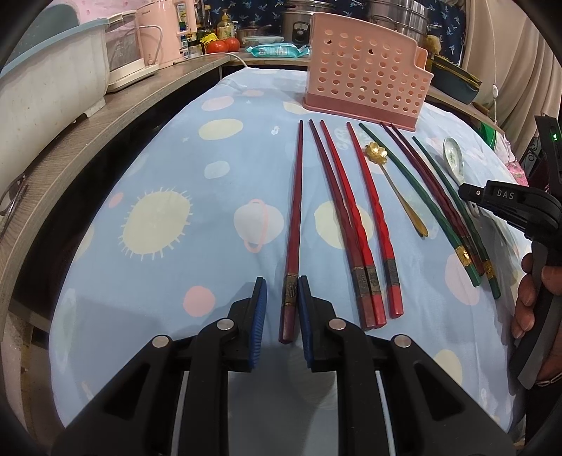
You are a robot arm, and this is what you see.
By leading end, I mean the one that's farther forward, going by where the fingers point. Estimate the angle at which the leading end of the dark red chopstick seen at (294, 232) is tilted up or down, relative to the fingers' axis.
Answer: 39 deg up
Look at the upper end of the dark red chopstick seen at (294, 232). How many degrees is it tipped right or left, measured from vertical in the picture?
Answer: 4 deg right
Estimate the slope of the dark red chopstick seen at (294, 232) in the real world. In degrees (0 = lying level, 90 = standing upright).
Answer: 0 deg
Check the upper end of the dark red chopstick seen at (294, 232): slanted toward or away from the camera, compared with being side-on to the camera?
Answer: away from the camera
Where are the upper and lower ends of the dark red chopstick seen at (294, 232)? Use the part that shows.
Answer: (301, 120) and (285, 343)
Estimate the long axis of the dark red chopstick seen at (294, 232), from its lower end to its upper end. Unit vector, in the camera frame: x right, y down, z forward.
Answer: x=0.10, y=-0.81, z=0.58
